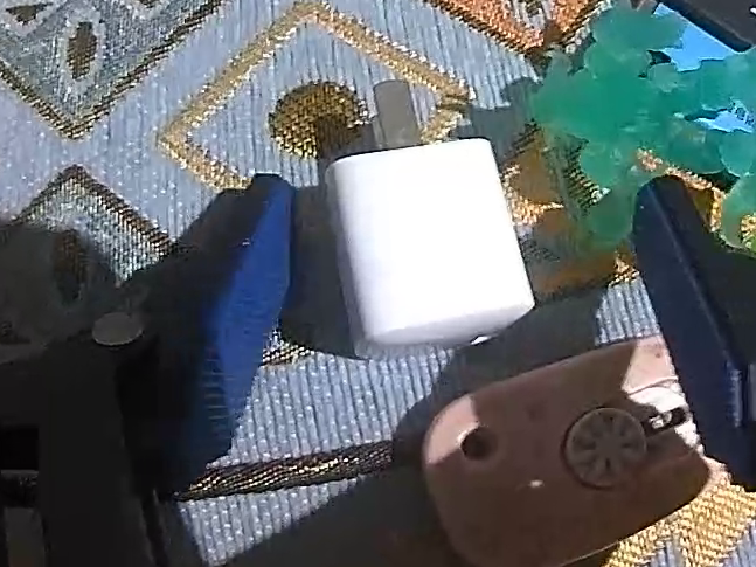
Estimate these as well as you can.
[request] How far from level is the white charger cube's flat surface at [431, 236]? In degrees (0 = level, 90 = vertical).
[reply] 4 degrees
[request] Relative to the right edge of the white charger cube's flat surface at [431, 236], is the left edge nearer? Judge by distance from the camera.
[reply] Yes
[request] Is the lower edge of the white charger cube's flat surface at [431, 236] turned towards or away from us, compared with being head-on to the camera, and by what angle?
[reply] Towards us by 13 degrees
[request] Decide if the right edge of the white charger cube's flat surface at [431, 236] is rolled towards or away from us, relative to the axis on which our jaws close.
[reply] Away from us
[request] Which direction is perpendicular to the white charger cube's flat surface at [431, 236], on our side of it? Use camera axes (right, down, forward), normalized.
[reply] x=0.08, y=-0.16, z=-0.98
